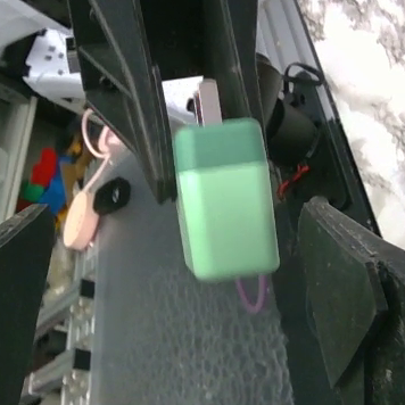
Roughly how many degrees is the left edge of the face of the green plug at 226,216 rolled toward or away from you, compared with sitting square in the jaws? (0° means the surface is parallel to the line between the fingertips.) 3 degrees toward me
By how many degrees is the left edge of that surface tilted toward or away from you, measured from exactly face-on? 7 degrees toward me
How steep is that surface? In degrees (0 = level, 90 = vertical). 62 degrees
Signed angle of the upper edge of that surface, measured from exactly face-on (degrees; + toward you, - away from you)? 7
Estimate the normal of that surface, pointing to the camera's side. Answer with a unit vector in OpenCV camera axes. [0.07, 0.10, -0.99]
